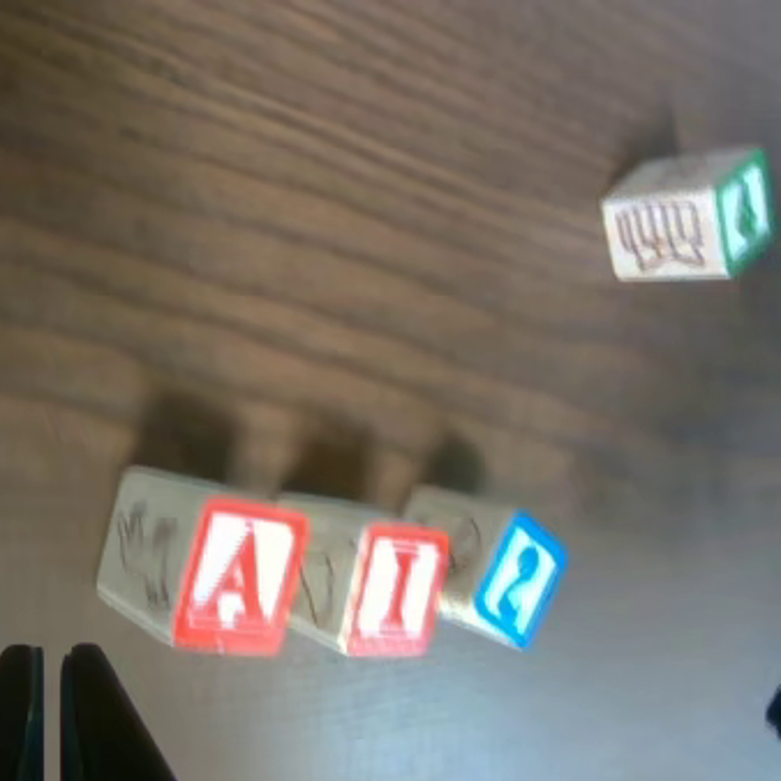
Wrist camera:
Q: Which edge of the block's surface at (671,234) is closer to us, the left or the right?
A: Right
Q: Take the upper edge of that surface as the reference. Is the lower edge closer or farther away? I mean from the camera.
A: Farther away
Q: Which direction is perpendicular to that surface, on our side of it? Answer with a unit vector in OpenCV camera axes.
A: x=-0.57, y=0.54, z=-0.62
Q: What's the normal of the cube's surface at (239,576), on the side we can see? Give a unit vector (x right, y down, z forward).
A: x=0.73, y=0.10, z=-0.68
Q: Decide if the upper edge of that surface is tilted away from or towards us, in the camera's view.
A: Towards
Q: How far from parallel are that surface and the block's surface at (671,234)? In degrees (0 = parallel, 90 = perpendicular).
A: 86°
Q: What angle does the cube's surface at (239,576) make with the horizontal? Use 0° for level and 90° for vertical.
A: 4°
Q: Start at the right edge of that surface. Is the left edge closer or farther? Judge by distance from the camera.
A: Closer
